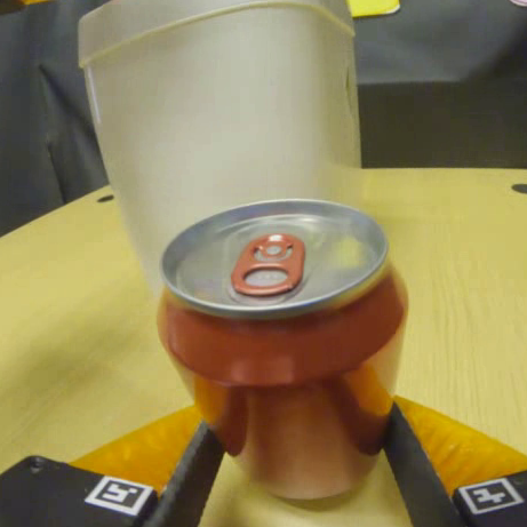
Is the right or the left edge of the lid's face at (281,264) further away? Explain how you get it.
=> Normal (right, down, forward): [-0.16, -0.79, -0.59]
Result: The left edge.
